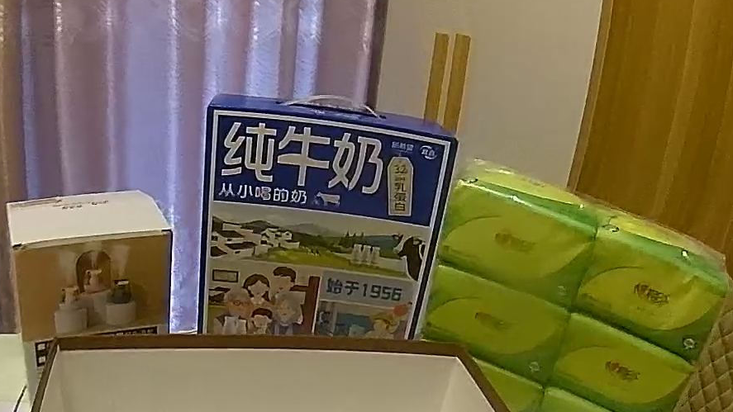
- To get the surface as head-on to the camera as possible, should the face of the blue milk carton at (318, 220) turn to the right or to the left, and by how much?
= turn it left by 4°
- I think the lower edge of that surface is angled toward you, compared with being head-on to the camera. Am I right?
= no
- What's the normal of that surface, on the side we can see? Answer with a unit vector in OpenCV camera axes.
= [0.14, 0.28, -0.95]
